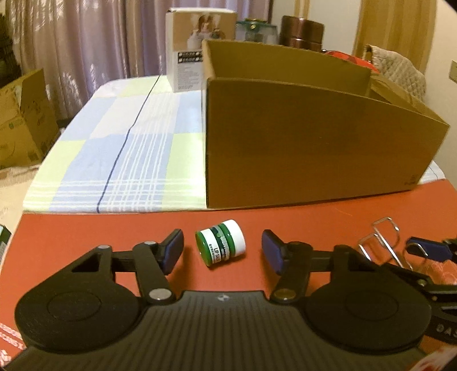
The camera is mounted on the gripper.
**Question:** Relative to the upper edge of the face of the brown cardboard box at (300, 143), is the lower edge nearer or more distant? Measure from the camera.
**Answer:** More distant

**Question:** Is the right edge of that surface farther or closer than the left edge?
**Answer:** Farther

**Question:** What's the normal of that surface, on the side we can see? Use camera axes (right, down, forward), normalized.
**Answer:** (0.11, 0.73, -0.67)

